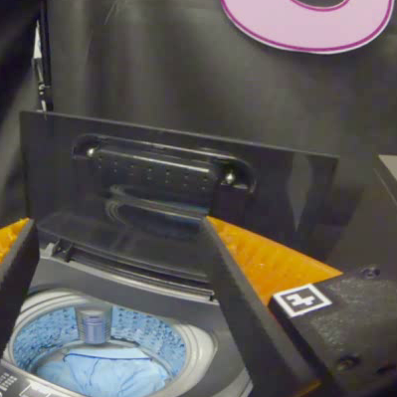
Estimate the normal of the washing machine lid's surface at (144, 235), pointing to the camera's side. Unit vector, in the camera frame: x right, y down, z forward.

x=-0.17, y=0.47, z=-0.86

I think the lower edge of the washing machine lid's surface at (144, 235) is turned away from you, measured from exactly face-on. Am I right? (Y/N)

Y

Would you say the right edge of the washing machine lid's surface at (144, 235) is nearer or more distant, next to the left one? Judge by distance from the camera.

Nearer.

